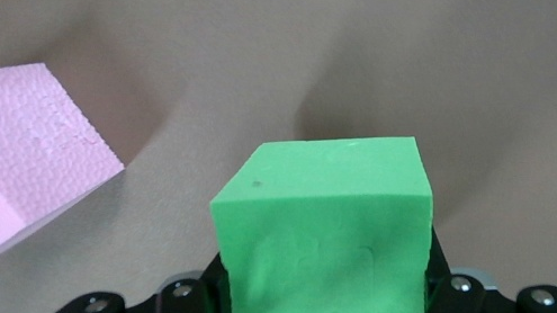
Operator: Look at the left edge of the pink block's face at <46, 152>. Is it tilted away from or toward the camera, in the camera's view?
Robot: toward
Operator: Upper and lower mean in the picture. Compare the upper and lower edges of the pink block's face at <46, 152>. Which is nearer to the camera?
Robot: lower
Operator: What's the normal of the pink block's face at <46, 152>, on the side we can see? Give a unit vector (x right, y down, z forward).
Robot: (0.78, -0.51, -0.37)
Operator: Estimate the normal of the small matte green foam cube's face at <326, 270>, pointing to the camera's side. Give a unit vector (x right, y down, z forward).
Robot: (-0.17, 0.30, -0.94)
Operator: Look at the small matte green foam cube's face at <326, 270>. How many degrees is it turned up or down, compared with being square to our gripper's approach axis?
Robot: down by 1°
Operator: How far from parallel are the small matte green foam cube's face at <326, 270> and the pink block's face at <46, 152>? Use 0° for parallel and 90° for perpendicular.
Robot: 86°
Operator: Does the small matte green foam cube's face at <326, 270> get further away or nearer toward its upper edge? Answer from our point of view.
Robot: nearer
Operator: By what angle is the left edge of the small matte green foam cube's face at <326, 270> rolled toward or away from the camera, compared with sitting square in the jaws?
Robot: 0°
